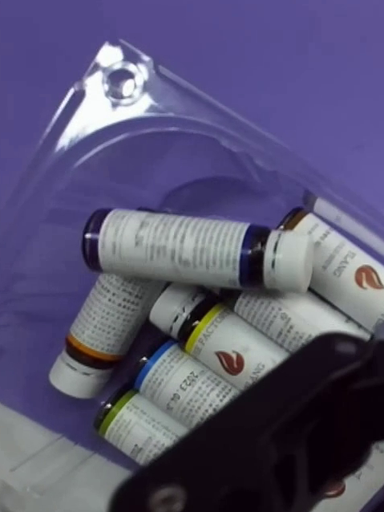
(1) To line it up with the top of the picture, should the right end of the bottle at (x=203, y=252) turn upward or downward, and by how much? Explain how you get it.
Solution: Ends: right (x=313, y=263); left (x=82, y=240)
Result: turn it 6° up
